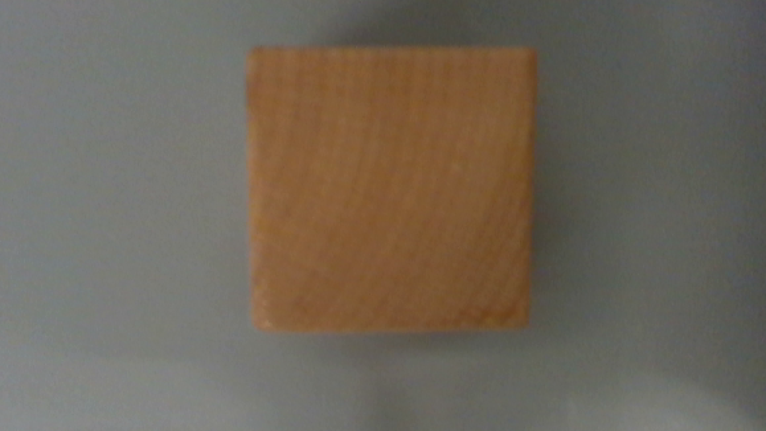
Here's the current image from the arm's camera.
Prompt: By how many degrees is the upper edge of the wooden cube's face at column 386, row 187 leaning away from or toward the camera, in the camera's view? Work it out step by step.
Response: Normal (right, down, forward): [0.04, 0.04, -1.00]
Result: 0 degrees.

